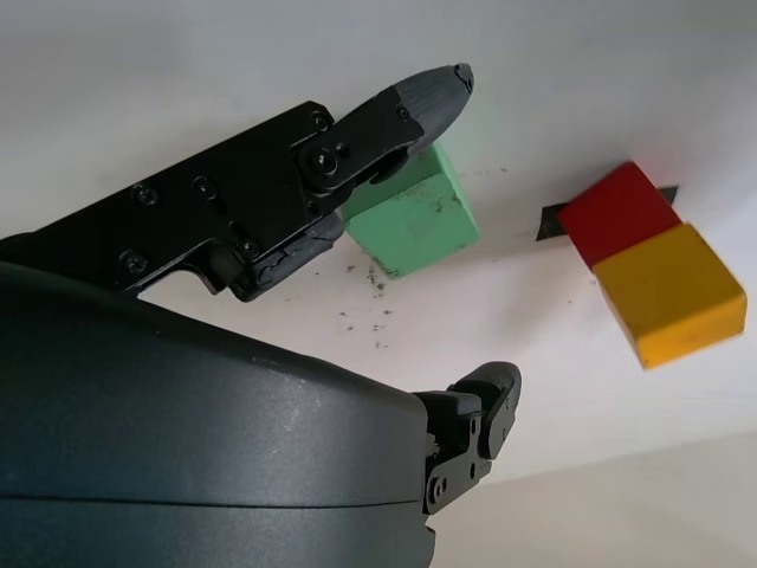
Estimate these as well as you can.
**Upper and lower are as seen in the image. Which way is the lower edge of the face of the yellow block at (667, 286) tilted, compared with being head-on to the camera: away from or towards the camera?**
towards

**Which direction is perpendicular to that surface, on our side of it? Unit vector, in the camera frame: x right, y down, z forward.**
[-0.55, -0.38, -0.75]

